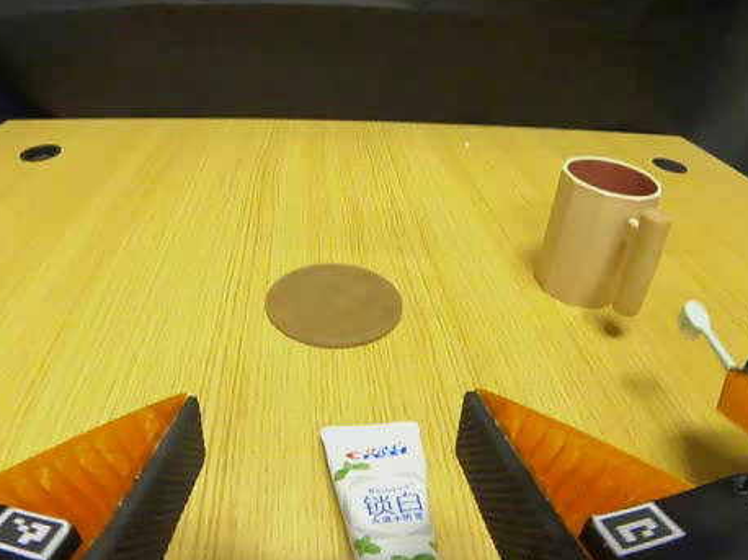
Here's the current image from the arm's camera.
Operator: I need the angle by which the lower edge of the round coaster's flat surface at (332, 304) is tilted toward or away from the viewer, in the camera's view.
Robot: 48° toward.
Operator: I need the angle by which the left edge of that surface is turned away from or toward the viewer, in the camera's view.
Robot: 4° toward.
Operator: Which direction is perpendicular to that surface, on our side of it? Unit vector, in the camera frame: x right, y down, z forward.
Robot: [0.09, -0.78, -0.62]
